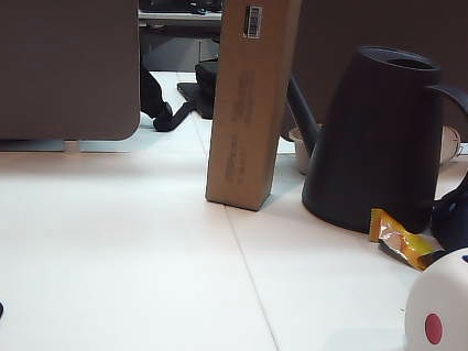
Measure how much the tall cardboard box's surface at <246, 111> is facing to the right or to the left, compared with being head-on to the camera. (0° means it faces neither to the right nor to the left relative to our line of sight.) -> 14 degrees left.
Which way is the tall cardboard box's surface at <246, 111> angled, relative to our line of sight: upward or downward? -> Down.
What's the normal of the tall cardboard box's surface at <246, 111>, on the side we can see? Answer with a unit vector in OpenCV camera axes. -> [-0.25, 0.30, -0.92]
